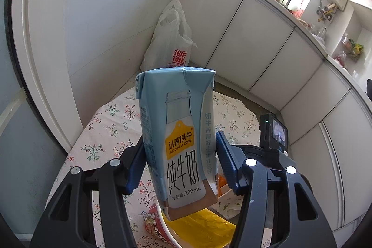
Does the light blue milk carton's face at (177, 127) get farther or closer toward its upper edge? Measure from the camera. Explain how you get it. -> Normal (right, down, forward): x=0.50, y=0.22, z=-0.84
Result: closer
